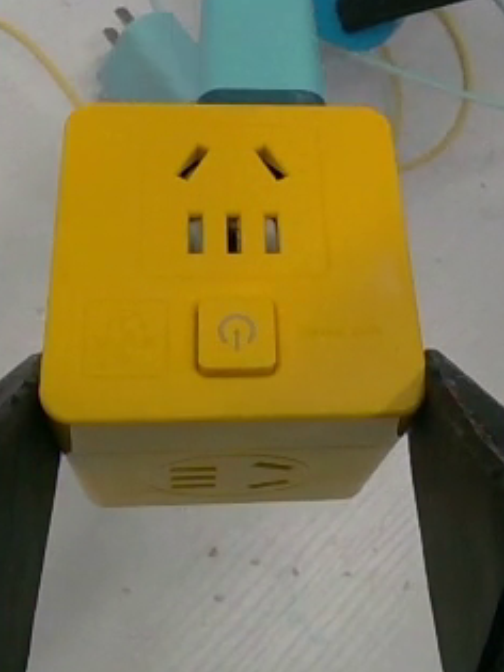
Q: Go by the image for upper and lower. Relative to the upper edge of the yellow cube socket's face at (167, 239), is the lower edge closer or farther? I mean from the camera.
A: Closer.
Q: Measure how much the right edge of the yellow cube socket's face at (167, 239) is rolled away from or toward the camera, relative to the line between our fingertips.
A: Away by 6 deg.
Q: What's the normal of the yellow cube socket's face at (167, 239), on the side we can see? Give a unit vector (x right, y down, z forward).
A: [0.07, -0.31, -0.95]
